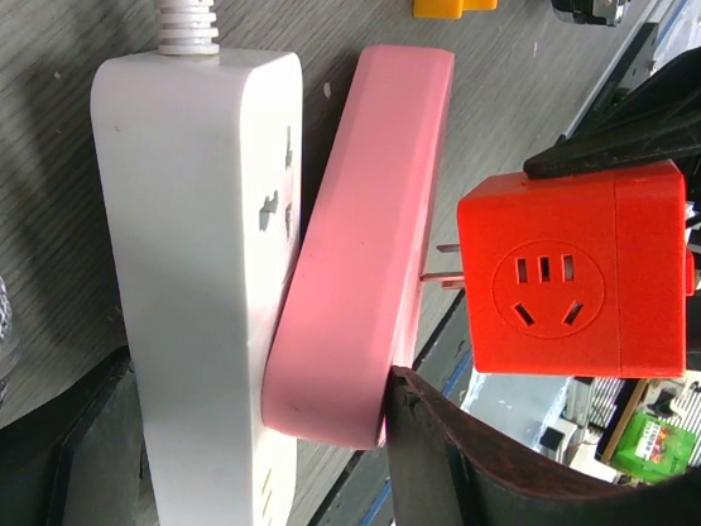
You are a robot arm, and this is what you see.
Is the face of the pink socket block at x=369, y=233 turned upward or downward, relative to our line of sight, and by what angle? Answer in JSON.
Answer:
{"direction": "up", "degrees": 34}
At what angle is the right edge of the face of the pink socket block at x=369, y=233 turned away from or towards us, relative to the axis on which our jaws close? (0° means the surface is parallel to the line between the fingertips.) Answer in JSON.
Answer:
{"direction": "towards", "degrees": 6}
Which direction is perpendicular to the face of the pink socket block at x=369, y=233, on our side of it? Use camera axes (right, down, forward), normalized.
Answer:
(0.00, -0.51, -0.86)
